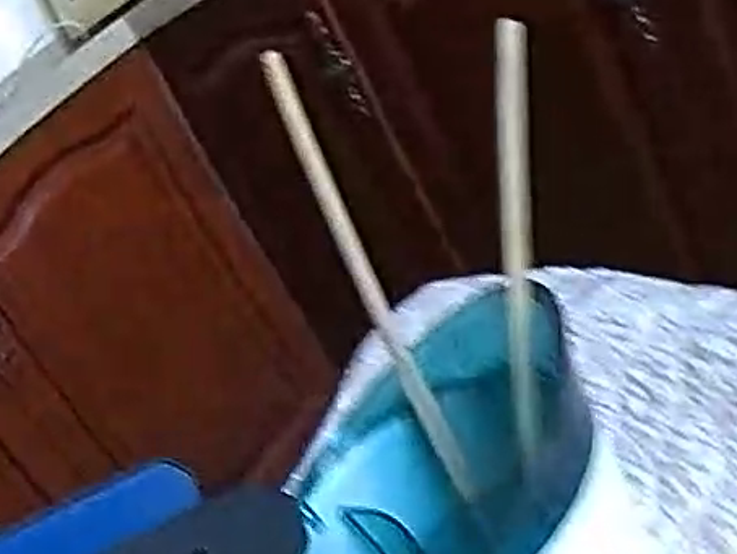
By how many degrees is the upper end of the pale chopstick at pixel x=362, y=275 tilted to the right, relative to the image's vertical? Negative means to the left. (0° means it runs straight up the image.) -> -24
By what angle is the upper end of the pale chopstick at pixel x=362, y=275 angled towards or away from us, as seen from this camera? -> 0°.
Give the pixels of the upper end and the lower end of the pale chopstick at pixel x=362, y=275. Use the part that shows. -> x=269, y=48 and x=471, y=498
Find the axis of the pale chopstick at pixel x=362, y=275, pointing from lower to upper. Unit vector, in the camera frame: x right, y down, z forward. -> [-0.44, -0.90, -0.01]
